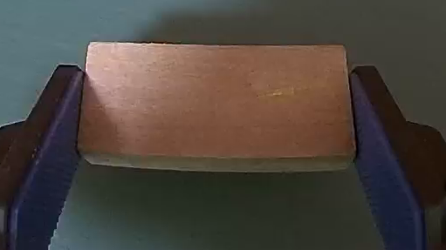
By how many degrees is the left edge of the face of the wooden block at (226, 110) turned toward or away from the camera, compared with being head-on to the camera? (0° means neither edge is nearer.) 3 degrees toward
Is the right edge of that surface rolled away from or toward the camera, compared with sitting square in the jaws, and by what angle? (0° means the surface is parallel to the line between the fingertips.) 2 degrees away
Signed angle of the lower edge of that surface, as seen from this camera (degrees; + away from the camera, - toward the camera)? -13
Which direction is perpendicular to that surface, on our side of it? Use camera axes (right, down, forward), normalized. (0.05, -0.19, -0.98)
